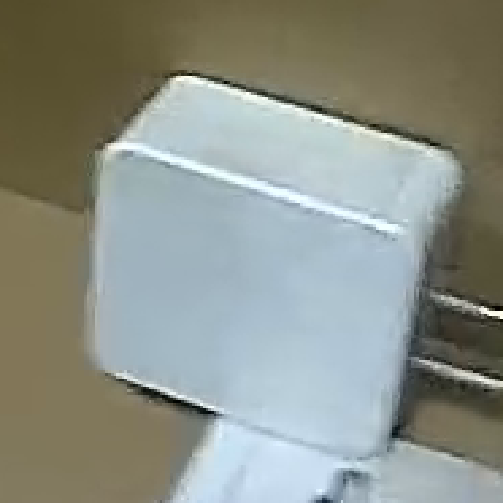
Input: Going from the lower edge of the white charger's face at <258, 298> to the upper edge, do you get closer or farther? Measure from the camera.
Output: Closer.
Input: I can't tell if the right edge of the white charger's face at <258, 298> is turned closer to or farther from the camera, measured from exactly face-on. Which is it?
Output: Closer.
